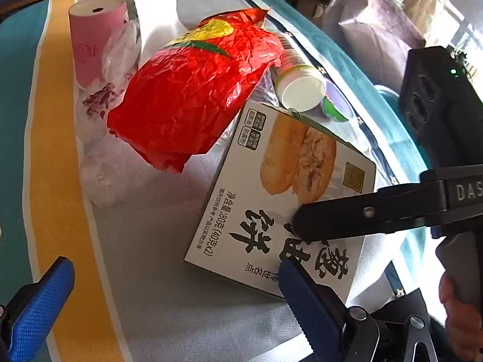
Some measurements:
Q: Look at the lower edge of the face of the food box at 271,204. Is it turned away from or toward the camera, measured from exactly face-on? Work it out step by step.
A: Normal (right, down, forward): (0.21, -0.23, -0.95)
Result: toward
